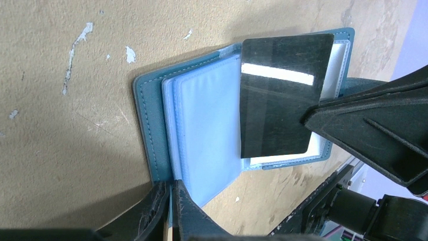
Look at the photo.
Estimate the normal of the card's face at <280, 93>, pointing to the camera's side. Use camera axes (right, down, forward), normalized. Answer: x=0.20, y=0.42, z=-0.88
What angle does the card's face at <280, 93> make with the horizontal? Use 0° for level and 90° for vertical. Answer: 37°
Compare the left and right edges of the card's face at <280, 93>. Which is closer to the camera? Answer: the left edge
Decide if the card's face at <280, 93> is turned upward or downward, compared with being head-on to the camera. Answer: downward
